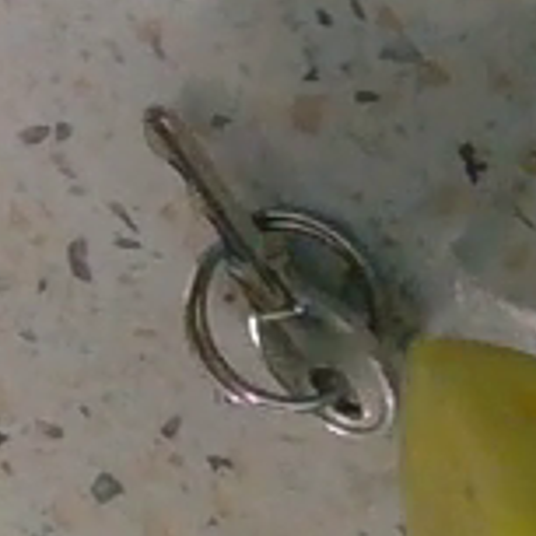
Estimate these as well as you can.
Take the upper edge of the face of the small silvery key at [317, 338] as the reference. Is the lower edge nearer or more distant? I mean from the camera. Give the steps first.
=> Normal (right, down, forward): (-0.35, 0.48, -0.81)
Result: More distant
